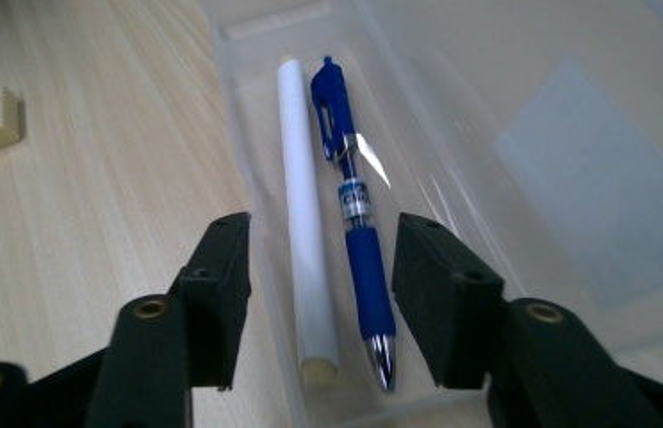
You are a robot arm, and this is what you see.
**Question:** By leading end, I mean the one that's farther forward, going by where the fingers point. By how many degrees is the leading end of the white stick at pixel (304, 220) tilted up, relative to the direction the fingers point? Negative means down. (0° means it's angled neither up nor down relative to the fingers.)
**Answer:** 42

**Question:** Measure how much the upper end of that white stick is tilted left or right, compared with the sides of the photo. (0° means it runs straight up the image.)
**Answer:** Left by 6°.

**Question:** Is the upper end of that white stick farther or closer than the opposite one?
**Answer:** Farther.

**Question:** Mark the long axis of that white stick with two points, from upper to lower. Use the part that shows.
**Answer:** (287, 59) and (322, 384)

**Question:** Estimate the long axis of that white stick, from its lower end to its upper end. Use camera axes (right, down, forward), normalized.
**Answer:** [-0.13, -0.87, 0.48]

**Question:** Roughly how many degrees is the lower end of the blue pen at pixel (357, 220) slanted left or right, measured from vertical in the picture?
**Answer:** Right by 12°.

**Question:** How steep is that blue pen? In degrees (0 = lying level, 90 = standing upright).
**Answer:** 0°.

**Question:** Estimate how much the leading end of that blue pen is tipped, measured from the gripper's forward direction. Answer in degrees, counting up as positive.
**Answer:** 43

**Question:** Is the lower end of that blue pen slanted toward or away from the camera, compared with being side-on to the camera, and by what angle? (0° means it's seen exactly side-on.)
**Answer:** Toward by 32°.

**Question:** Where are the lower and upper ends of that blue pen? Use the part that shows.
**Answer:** (392, 389) and (323, 58)

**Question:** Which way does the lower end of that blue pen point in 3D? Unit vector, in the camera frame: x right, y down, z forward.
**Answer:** [0.15, 0.87, -0.47]

